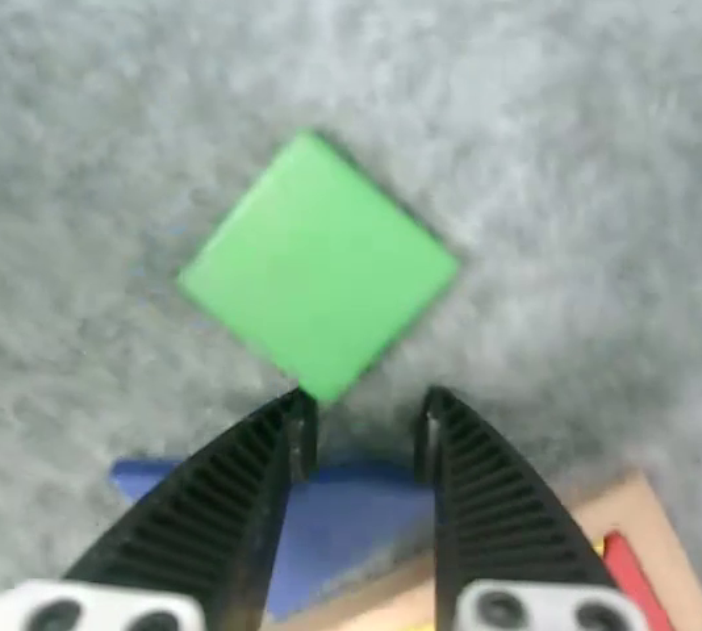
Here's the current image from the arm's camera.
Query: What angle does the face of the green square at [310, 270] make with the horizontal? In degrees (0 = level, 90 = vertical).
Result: 1 degree.
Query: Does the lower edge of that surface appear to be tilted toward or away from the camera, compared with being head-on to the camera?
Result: Away from the camera.
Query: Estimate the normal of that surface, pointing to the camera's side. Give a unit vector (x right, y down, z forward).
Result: [0.03, 0.33, -0.94]
